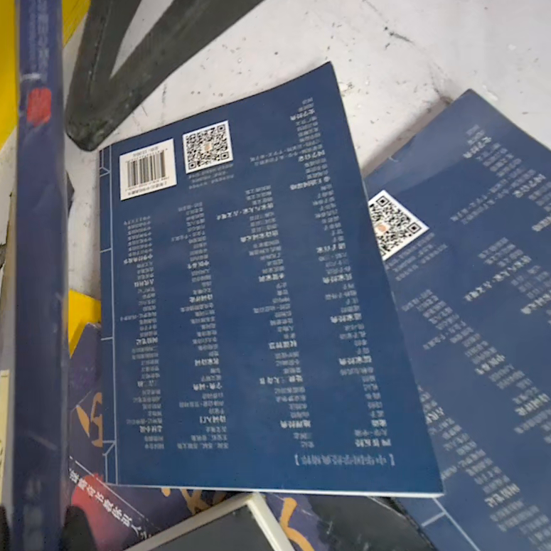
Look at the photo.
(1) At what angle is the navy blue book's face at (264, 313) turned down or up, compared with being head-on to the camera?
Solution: 17° up
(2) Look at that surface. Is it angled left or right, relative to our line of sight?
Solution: left
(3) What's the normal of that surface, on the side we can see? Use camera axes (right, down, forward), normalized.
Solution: [-0.14, -0.35, -0.93]
